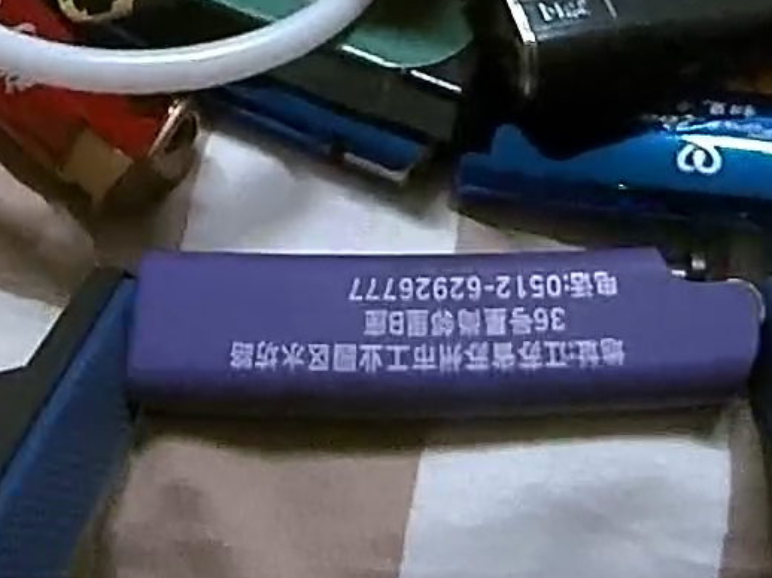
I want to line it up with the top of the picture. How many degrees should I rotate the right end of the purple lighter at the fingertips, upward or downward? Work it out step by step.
Ends: right column 761, row 328; left column 128, row 325
Result: 0°

